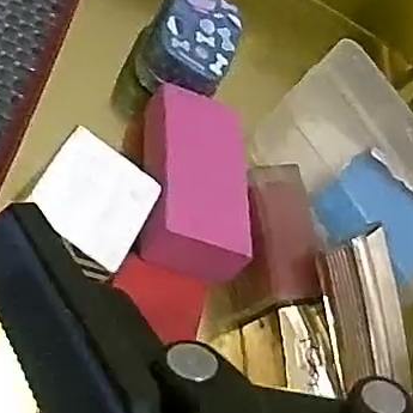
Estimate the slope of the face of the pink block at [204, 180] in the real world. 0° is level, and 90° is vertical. 12 degrees
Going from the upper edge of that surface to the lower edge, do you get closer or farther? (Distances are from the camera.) Closer
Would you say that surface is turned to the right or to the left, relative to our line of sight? Right
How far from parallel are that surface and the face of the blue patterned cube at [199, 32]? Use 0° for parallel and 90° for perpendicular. 16 degrees
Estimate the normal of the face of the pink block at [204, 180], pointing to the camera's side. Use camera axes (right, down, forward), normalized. x=0.57, y=-0.50, z=-0.66
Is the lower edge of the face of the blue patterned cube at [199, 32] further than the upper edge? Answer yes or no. No
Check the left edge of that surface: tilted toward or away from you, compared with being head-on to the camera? Toward
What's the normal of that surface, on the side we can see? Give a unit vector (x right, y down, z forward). x=0.46, y=-0.31, z=-0.83
